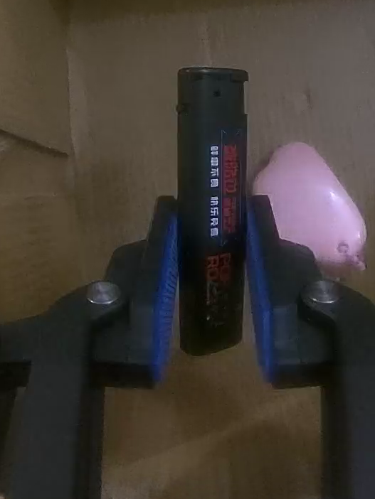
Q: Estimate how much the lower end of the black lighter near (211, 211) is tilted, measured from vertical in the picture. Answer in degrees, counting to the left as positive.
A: -1
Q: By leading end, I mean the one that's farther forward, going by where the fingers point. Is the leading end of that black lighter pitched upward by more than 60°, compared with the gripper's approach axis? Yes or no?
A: yes
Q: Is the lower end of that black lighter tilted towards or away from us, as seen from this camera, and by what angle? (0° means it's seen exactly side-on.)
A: away from us by 16°
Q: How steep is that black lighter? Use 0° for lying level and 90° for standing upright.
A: 14°
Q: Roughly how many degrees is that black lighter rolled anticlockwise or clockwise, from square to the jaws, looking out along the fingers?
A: anticlockwise by 2°
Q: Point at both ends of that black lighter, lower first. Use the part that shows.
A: (214, 356) and (207, 66)
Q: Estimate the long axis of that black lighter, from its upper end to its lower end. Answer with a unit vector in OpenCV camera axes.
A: [0.03, 0.95, 0.32]
